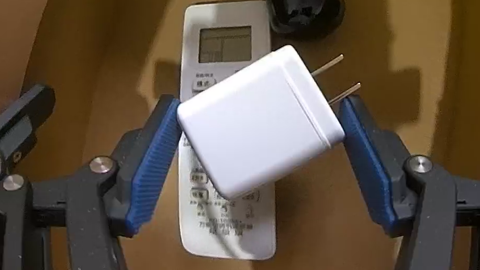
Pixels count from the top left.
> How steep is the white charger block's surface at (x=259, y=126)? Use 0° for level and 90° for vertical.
1°
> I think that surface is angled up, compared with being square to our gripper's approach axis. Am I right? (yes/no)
Yes
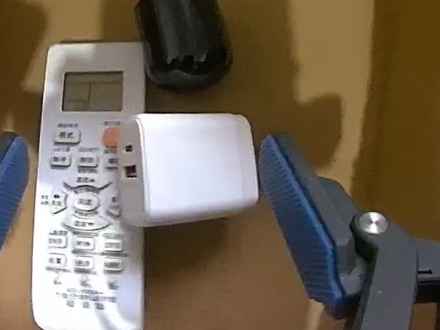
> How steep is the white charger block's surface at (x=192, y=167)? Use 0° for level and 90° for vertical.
28°
